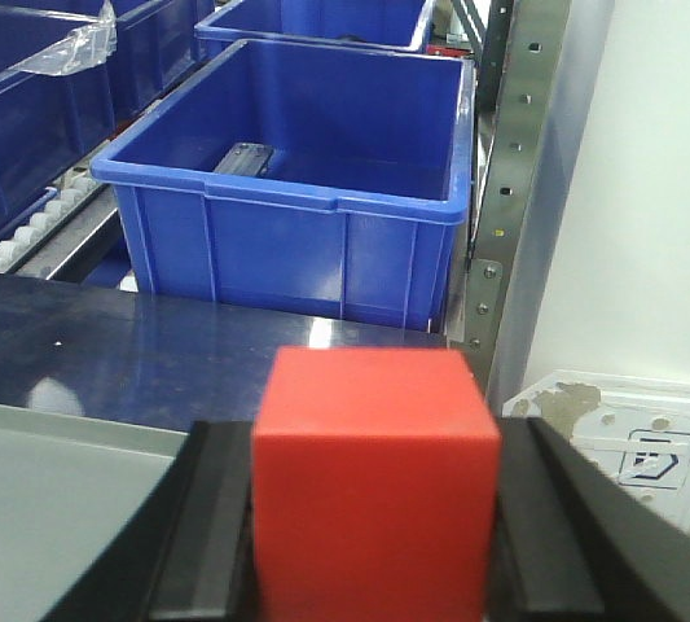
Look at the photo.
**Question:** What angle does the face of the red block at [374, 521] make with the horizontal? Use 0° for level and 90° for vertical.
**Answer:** 84°.

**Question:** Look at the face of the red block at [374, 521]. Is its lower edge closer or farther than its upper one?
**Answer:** Farther.

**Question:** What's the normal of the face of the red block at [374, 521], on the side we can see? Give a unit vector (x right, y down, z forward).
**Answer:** (0.05, 0.41, -0.91)

